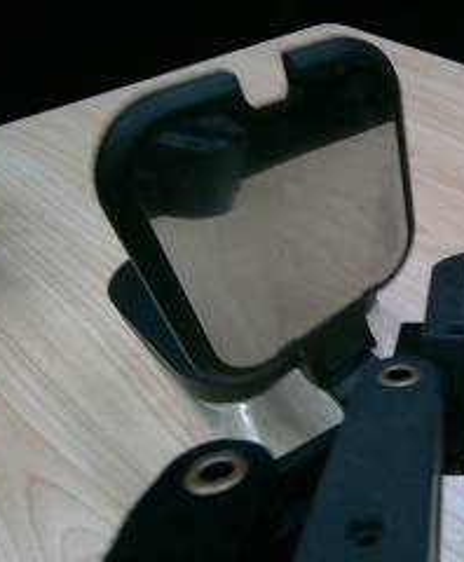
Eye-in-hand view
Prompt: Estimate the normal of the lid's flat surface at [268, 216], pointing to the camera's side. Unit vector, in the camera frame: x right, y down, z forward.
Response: x=0.47, y=0.39, z=-0.79

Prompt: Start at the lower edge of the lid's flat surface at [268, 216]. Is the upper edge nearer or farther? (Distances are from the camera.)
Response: Nearer.

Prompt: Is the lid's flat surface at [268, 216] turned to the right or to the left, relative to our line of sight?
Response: Right.

